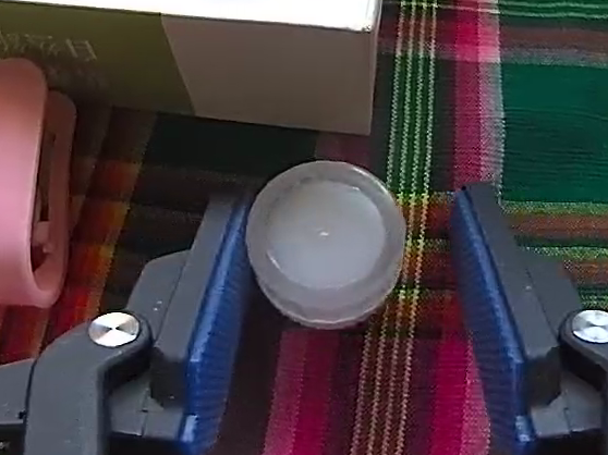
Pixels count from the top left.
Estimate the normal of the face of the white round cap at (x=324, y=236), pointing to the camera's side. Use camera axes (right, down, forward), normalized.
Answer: [-0.10, -0.24, -0.97]
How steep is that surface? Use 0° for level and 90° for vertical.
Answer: 9°
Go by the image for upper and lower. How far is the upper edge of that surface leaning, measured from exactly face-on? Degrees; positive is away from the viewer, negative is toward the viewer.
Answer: 13
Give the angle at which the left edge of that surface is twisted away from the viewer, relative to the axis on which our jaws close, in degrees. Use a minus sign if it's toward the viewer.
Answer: 3
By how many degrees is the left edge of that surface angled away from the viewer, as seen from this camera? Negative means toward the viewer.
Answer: 4
